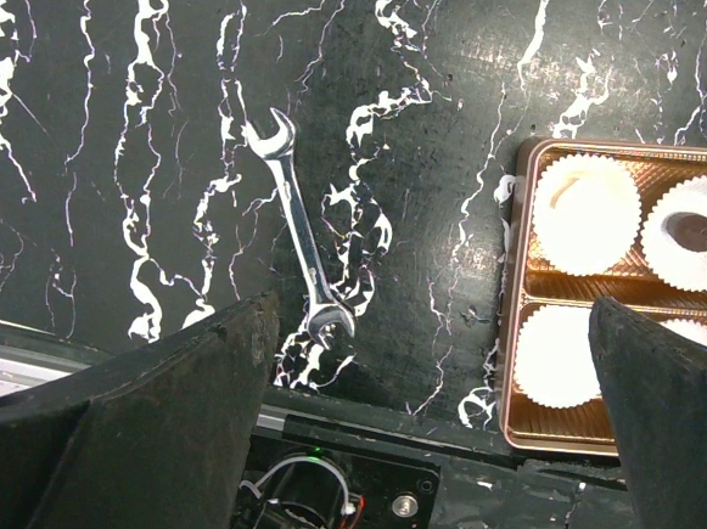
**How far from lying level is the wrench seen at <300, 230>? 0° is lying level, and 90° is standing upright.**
0°

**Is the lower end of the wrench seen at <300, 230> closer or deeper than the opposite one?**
deeper

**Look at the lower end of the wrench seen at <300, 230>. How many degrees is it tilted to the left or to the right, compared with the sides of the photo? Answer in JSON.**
{"direction": "right", "degrees": 17}

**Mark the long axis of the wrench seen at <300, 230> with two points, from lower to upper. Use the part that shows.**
<336, 346> and <264, 110>

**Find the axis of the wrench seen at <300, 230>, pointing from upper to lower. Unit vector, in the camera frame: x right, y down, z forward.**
x=0.27, y=0.94, z=0.23

